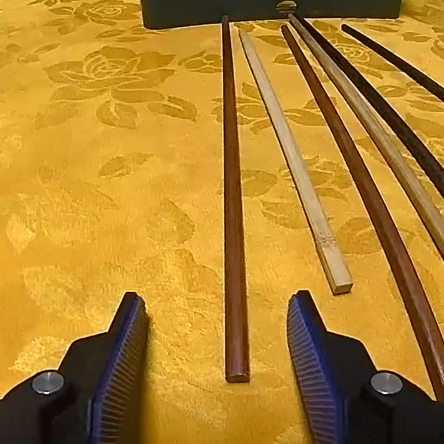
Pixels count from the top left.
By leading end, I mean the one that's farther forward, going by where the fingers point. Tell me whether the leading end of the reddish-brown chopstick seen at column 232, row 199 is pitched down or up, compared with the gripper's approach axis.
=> up
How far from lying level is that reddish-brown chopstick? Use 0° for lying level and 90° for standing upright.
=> 1°
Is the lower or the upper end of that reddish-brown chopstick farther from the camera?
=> upper
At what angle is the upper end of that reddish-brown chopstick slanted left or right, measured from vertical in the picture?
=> 2° left
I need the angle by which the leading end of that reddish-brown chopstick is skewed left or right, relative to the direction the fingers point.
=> 1° right
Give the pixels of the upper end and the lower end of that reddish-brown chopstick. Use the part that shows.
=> column 226, row 17 and column 236, row 382
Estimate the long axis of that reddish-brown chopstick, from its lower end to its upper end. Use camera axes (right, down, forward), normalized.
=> [0.00, -0.75, 0.66]
